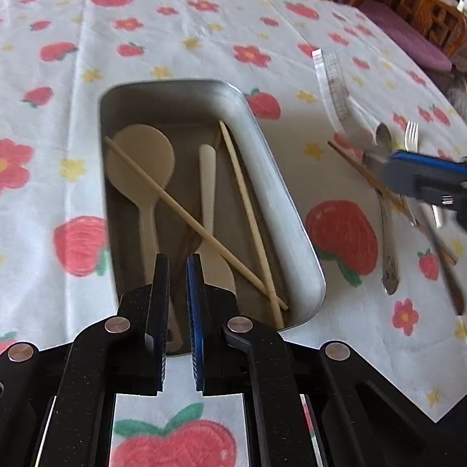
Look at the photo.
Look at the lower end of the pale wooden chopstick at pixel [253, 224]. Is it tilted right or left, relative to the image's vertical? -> Right
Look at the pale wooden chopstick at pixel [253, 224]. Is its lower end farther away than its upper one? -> No
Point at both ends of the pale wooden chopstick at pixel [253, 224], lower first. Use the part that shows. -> [280, 329] and [221, 120]
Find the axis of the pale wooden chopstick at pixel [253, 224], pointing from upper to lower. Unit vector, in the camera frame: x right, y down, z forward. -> (0.23, 0.91, -0.36)
